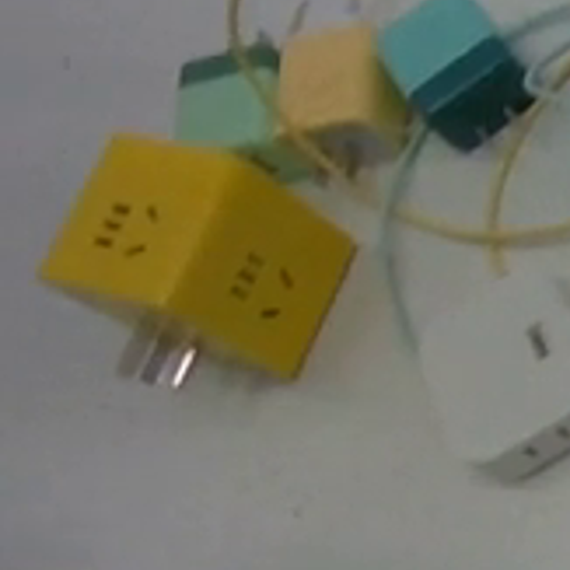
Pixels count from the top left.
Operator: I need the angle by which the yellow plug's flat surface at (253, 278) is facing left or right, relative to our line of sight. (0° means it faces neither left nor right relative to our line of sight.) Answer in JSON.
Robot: {"direction": "right", "degrees": 41}
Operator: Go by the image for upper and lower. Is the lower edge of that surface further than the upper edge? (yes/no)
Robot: yes
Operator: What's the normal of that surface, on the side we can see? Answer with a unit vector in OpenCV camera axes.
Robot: [0.66, 0.12, -0.74]
